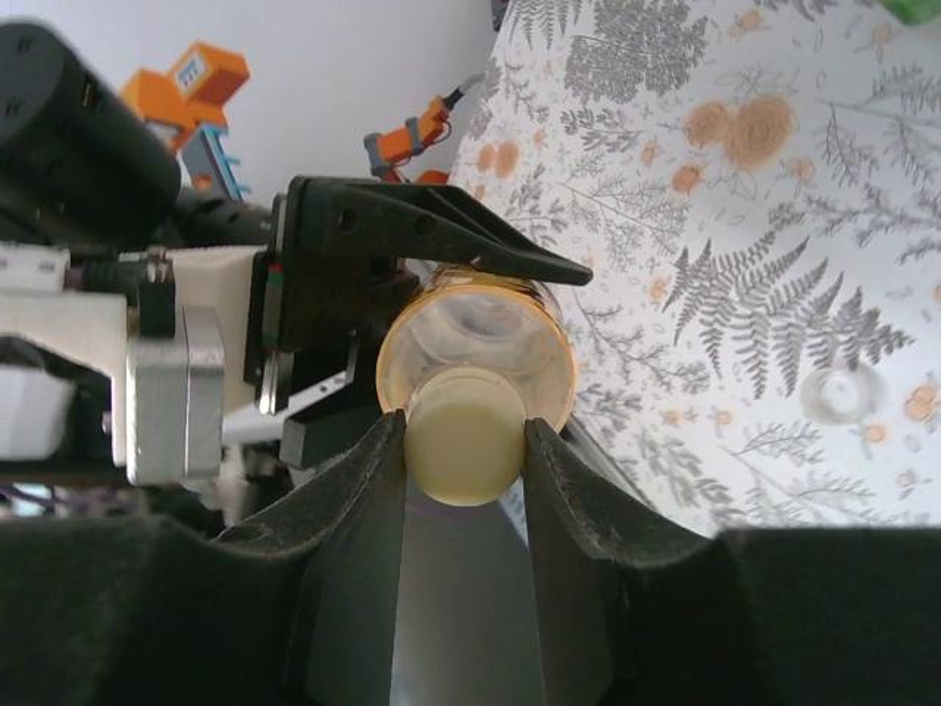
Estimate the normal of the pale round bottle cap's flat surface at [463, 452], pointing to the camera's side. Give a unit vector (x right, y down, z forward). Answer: x=0.04, y=0.27, z=-0.96
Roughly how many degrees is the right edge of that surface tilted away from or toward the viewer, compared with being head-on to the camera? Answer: 2 degrees away from the viewer
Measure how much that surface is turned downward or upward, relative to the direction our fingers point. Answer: 34 degrees upward
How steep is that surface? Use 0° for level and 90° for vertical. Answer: 62 degrees
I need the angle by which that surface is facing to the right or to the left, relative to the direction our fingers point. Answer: 3 degrees to the right
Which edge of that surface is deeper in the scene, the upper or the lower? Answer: the lower edge
